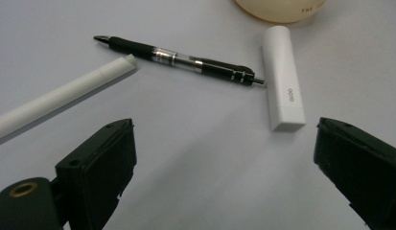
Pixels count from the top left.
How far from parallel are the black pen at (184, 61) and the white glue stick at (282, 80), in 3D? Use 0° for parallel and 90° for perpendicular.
77 degrees.
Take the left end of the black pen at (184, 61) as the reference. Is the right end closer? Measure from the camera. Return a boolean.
True
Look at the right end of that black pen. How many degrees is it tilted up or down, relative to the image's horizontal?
14 degrees down.
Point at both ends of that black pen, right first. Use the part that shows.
(264, 80) and (94, 39)
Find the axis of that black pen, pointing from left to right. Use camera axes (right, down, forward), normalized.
(0.97, 0.25, -0.07)
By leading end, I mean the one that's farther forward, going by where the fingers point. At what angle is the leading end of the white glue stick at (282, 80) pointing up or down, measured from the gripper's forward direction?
49 degrees up.
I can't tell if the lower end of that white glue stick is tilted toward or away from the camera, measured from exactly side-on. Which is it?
Toward.
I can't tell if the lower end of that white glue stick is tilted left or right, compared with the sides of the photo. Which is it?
Right.
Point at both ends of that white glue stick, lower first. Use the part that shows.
(289, 131) and (274, 26)
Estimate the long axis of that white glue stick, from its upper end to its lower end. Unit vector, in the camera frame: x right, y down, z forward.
(-0.04, 0.92, -0.40)
